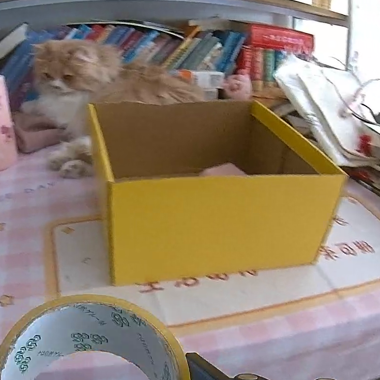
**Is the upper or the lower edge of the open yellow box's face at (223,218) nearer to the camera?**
Upper.

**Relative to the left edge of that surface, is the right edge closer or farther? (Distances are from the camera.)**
Farther.

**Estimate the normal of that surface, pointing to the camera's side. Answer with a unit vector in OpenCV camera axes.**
x=0.28, y=0.54, z=-0.79

